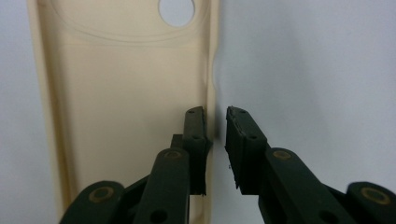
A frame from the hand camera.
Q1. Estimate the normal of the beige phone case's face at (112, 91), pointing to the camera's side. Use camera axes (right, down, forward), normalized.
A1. [0.13, 0.21, -0.97]

